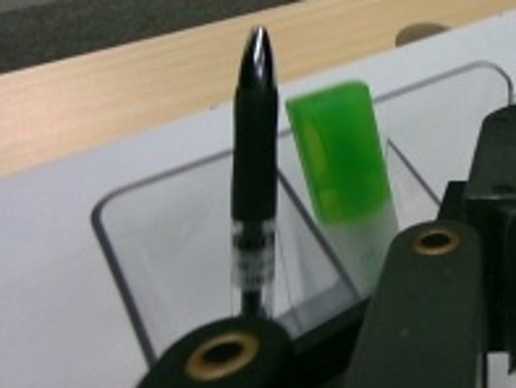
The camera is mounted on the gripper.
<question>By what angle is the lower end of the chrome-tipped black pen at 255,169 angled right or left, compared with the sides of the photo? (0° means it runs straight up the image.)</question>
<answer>left by 1 deg</answer>
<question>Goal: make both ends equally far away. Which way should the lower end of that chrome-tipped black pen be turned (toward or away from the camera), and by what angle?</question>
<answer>turn it toward the camera by 16 deg</answer>
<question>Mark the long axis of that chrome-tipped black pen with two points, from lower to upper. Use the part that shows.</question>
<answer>252,318 and 258,27</answer>
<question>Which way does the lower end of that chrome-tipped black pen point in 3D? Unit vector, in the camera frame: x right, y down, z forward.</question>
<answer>x=0.01, y=0.95, z=0.30</answer>
